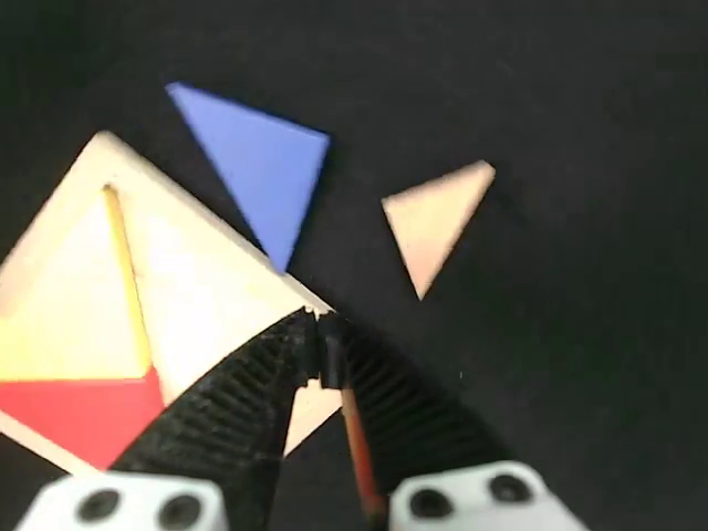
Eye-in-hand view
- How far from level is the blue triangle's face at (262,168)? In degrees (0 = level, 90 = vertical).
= 2°.
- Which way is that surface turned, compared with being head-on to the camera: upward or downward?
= Down.
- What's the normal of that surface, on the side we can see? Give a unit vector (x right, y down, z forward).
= (0.01, 0.39, -0.92)
